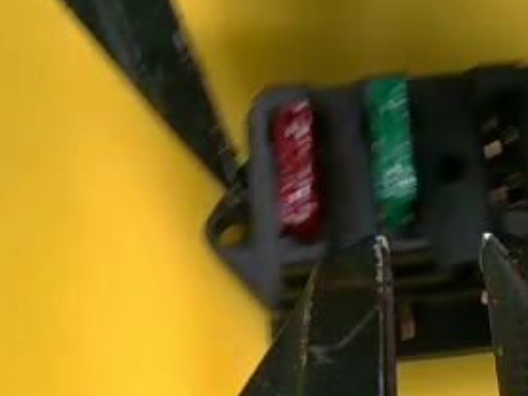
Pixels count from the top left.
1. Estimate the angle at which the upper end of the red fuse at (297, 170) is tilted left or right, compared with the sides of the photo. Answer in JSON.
{"direction": "left", "degrees": 7}
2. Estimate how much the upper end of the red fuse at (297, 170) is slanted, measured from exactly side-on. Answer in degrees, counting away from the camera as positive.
16
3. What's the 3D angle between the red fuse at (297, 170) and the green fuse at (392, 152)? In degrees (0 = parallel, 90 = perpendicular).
4°
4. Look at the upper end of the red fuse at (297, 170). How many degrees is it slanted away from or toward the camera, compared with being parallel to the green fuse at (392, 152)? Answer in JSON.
{"direction": "toward", "degrees": 1}
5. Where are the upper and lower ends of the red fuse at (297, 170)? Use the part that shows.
(289, 102) and (305, 238)
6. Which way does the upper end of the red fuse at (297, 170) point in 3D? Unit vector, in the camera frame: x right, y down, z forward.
x=-0.10, y=-0.96, z=0.25
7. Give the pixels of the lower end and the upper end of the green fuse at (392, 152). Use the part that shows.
(398, 227) and (385, 77)
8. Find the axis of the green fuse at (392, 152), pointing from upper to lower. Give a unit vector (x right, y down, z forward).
x=0.04, y=0.96, z=-0.27
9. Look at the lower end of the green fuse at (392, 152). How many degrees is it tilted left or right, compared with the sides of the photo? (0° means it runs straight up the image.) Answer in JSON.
{"direction": "right", "degrees": 5}
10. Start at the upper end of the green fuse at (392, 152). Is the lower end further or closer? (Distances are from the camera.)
Closer
